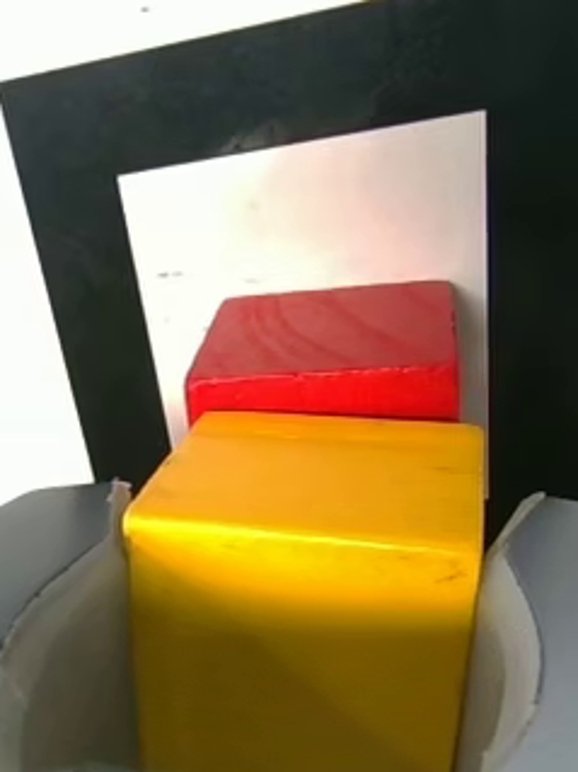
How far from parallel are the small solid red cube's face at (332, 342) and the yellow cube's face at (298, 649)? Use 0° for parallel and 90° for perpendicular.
84 degrees.
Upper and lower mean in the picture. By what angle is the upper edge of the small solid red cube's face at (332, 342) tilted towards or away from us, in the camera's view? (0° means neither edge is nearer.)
Away from us by 72 degrees.
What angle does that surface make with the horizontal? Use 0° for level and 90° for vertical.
89 degrees.
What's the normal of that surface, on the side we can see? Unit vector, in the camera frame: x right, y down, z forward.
x=-0.07, y=-0.93, z=-0.35
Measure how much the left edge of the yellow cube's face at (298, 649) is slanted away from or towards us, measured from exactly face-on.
Away from us by 12 degrees.
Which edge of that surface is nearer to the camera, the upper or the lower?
The upper edge.
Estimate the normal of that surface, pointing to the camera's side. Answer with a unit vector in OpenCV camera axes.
x=-0.19, y=0.25, z=-0.95
